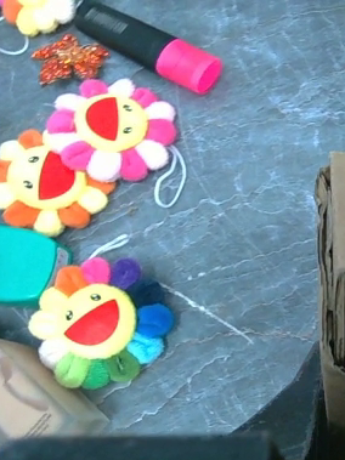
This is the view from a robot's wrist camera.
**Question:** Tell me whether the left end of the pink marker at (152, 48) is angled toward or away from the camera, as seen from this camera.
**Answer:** away

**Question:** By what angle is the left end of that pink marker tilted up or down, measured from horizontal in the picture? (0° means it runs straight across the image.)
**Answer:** 25° up

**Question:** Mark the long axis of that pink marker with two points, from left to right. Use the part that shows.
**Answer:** (77, 13) and (218, 78)

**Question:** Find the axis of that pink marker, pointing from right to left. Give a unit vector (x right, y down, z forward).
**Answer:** [-0.72, -0.42, 0.55]

